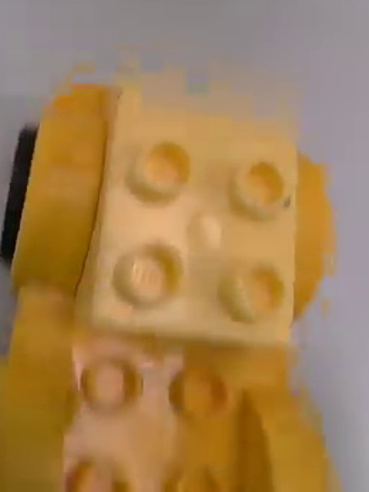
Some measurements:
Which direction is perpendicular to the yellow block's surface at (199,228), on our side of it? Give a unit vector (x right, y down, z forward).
x=0.26, y=-0.19, z=-0.95

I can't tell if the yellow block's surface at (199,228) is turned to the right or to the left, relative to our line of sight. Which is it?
Right.

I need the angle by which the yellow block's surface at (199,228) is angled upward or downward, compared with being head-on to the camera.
13 degrees up.

